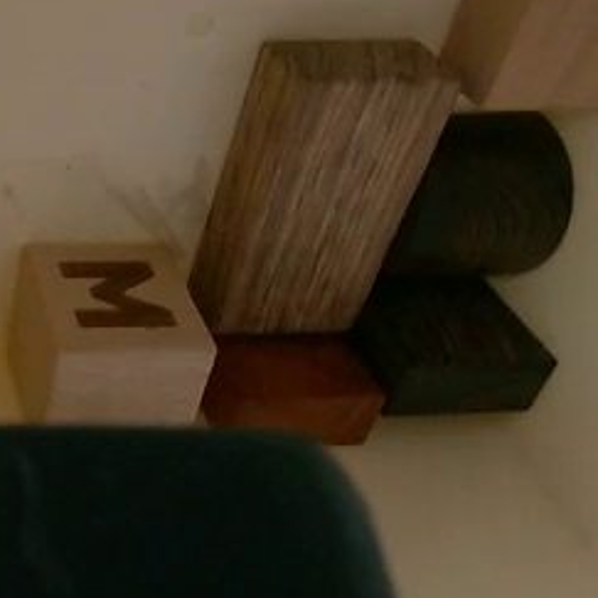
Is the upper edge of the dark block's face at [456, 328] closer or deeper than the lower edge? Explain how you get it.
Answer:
Normal (right, down, forward): x=0.31, y=-0.53, z=-0.79
Result: Deeper
